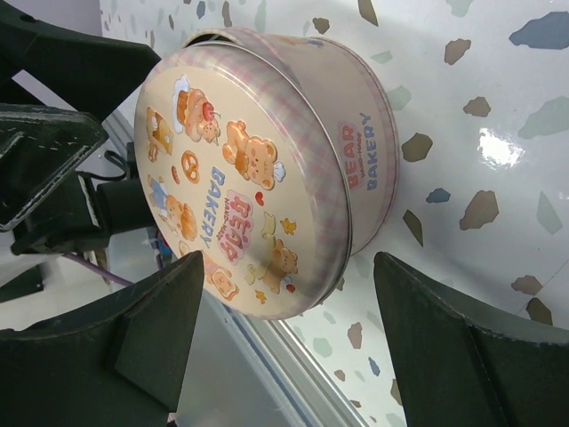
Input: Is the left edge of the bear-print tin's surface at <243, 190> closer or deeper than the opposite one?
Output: Deeper
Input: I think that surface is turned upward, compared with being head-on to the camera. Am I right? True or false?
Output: False
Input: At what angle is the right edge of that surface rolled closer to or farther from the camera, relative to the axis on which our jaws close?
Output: 38 degrees closer
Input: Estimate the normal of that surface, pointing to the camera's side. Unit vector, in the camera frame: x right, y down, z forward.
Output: x=-0.63, y=0.37, z=-0.68
